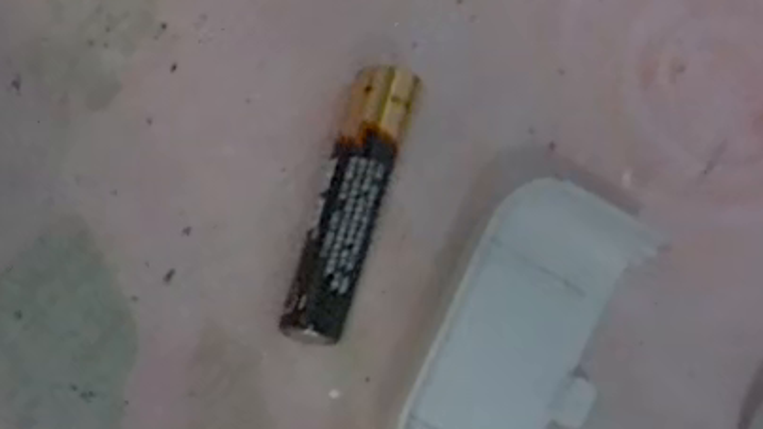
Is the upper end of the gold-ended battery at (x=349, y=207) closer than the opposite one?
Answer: no
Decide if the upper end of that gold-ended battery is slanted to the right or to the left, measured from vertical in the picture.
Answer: right
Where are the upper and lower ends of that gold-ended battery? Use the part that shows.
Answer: (x=393, y=66) and (x=308, y=339)
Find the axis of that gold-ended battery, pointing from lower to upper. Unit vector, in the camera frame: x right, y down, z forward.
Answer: [0.24, -0.92, 0.31]
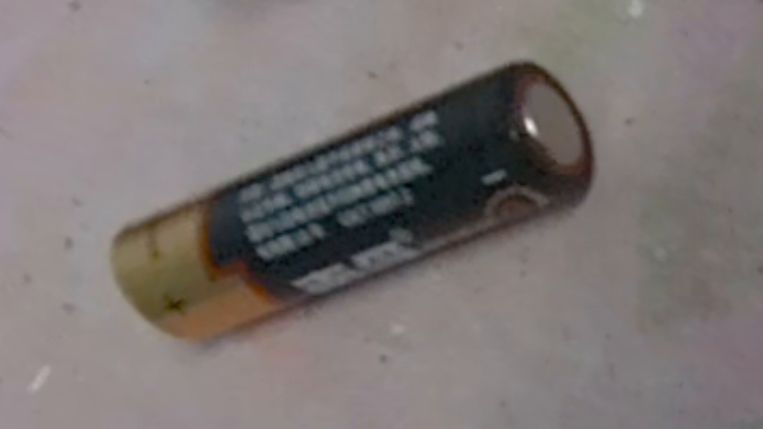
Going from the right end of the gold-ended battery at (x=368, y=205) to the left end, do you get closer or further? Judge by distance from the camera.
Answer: further
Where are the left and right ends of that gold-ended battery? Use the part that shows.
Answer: (x=130, y=303) and (x=583, y=117)
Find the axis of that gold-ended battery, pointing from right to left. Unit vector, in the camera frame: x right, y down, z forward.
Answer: [-0.71, 0.34, 0.62]
